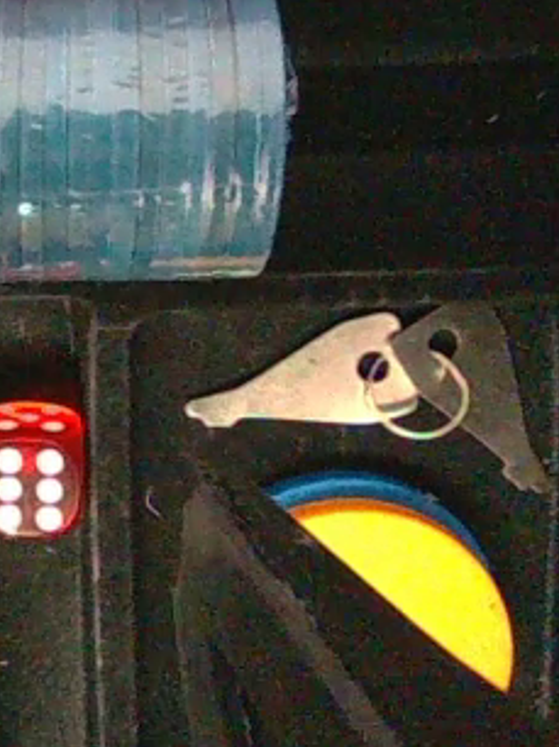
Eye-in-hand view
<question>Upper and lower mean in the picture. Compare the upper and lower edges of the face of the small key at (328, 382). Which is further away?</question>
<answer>Lower.</answer>
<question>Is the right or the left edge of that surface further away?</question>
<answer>Right.</answer>
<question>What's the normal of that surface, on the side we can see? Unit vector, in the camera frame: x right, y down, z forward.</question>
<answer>[0.23, 0.33, -0.91]</answer>
